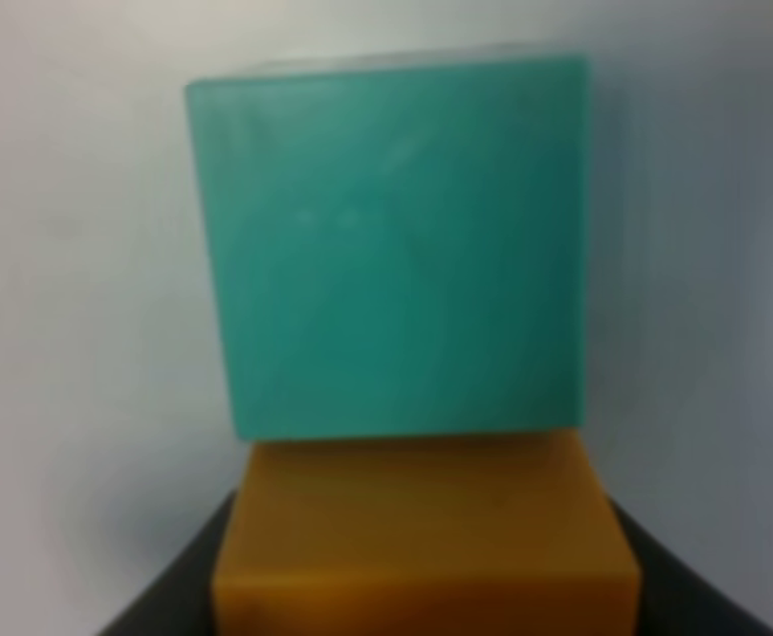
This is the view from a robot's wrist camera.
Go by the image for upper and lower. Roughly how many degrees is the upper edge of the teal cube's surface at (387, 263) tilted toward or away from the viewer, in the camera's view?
13° toward the viewer
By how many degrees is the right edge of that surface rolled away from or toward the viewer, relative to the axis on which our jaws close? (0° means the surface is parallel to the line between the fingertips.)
0°
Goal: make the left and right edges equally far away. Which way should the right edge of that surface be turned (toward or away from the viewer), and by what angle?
Turn it 1° toward the viewer
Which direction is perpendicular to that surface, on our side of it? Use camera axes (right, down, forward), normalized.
x=0.02, y=0.30, z=-0.96
